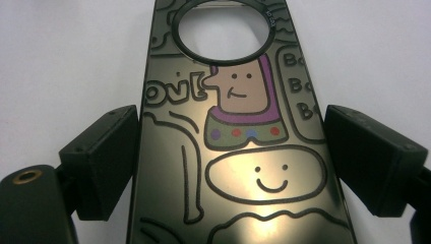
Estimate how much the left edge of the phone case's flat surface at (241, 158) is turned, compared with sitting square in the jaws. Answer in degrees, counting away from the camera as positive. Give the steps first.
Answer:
Normal (right, down, forward): x=-0.02, y=-0.45, z=-0.89
Line between the fingertips: x=1.00, y=0.01, z=0.01
Result: 2
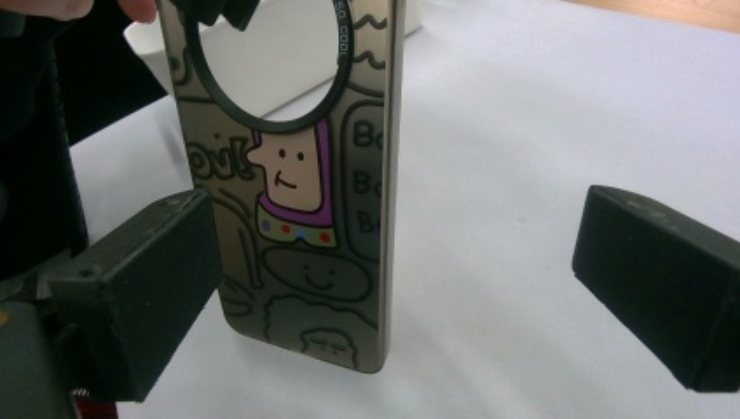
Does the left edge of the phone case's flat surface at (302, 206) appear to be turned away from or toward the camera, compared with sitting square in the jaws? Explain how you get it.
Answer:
Normal (right, down, forward): x=-0.32, y=0.41, z=-0.85
Line between the fingertips: x=1.00, y=0.01, z=0.01
Result: Away.
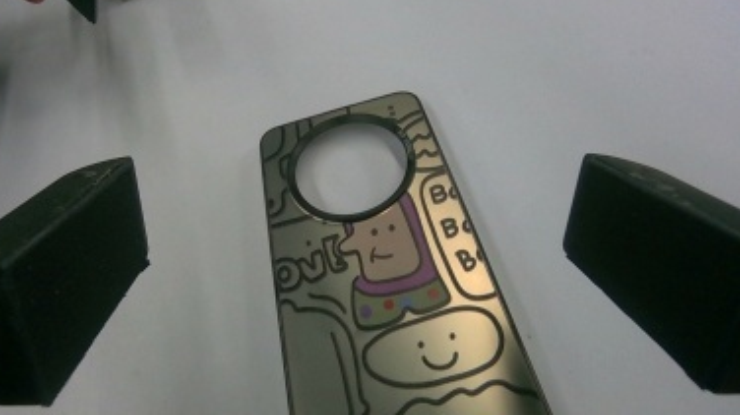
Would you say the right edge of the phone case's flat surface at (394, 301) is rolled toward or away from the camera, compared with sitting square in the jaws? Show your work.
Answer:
Normal (right, down, forward): x=-0.13, y=-0.47, z=-0.87
Line between the fingertips: x=0.99, y=0.00, z=0.11
Result: Toward.
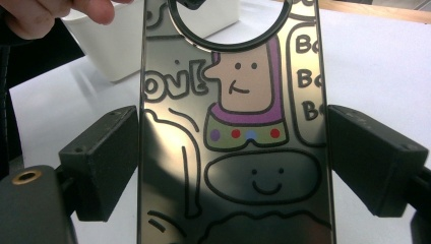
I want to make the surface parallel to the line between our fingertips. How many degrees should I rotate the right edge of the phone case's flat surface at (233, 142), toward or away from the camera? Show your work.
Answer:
Normal (right, down, forward): x=-0.04, y=-0.06, z=-1.00
Line between the fingertips: x=1.00, y=0.01, z=0.01
Result: Turn it 3 degrees away from the camera.
